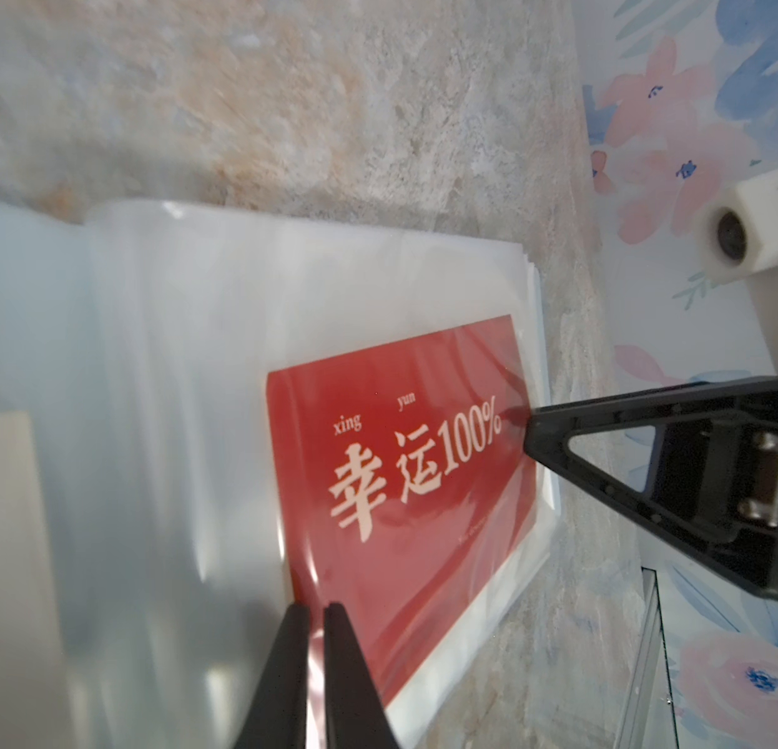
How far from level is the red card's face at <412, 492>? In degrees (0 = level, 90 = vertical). 2°
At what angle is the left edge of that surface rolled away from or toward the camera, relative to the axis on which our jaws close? toward the camera by 45°
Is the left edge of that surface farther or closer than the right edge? closer
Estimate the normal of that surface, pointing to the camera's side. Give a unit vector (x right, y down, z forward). [0.81, -0.07, -0.58]
